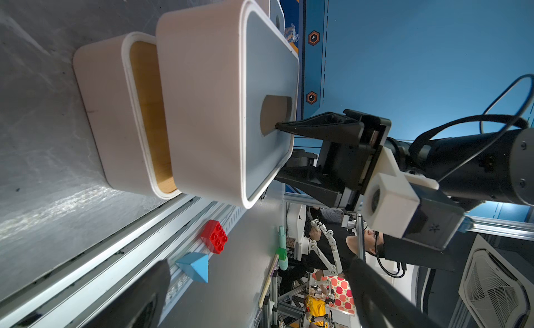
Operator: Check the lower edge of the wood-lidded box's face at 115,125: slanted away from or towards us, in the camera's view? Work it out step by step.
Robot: Normal (right, down, forward): x=-0.34, y=0.30, z=-0.89
Result: Away
